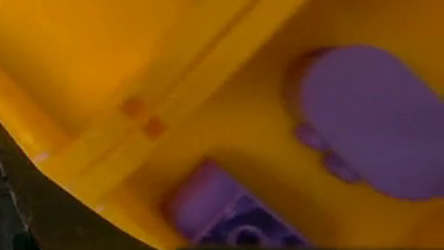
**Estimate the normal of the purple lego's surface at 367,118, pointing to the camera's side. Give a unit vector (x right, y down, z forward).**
x=0.13, y=0.07, z=-0.99

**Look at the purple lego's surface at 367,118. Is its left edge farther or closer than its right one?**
closer

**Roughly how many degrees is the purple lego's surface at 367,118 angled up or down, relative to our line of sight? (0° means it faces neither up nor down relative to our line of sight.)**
down by 3 degrees

